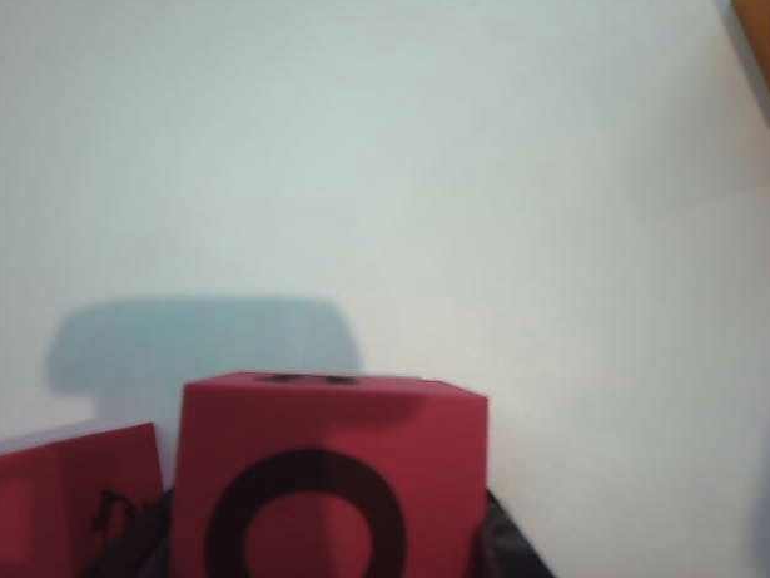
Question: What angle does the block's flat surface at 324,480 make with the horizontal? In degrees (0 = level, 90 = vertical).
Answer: 10 degrees

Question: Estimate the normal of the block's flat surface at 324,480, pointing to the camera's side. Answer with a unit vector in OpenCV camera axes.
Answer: x=0.09, y=0.00, z=-1.00

